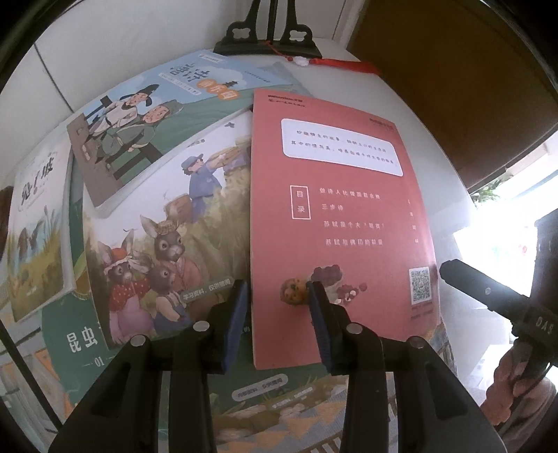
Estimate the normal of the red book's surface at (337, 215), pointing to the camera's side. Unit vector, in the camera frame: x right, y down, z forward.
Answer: x=0.19, y=-0.31, z=-0.93
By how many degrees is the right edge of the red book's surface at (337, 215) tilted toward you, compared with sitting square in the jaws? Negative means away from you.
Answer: -9
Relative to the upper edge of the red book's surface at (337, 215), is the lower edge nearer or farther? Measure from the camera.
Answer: Nearer.
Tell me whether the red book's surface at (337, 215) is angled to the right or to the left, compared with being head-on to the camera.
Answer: Right.
